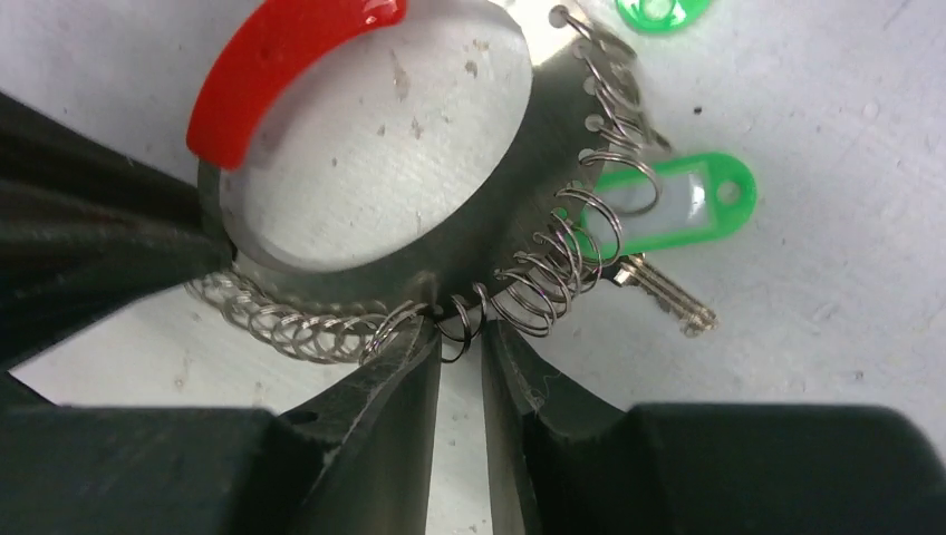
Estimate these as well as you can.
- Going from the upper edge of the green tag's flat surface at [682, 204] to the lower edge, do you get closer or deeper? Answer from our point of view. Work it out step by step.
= Normal (right, down, forward): x=-0.25, y=0.33, z=-0.91
Result: deeper
